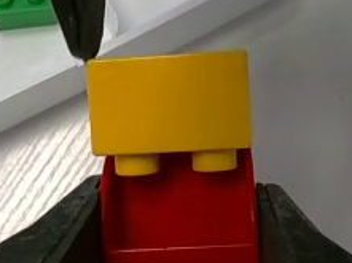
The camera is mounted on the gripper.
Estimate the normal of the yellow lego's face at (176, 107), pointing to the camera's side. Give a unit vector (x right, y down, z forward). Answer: x=-0.07, y=0.04, z=-1.00
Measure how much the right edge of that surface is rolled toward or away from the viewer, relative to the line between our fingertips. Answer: 1 degree toward
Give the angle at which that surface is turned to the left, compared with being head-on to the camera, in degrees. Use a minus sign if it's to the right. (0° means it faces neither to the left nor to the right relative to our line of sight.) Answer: 4
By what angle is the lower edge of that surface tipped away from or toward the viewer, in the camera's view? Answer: 0 degrees
